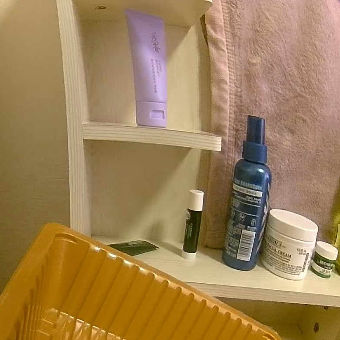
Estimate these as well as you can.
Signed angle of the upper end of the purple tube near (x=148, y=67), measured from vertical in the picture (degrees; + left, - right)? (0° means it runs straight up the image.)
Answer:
4
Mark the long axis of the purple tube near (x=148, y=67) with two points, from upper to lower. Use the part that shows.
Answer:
(x=143, y=10) and (x=150, y=126)
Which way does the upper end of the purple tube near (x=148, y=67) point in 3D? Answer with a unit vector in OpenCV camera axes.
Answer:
(0.09, -0.99, -0.09)
